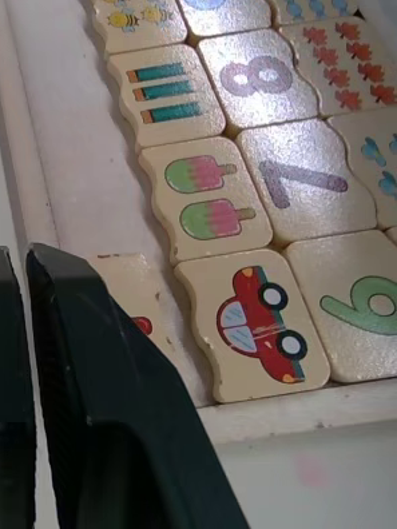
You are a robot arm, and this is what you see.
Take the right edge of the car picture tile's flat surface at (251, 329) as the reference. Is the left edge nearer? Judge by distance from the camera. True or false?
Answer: true
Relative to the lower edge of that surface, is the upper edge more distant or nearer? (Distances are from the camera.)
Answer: more distant
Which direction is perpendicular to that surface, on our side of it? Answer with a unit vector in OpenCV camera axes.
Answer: [0.28, -0.34, -0.90]
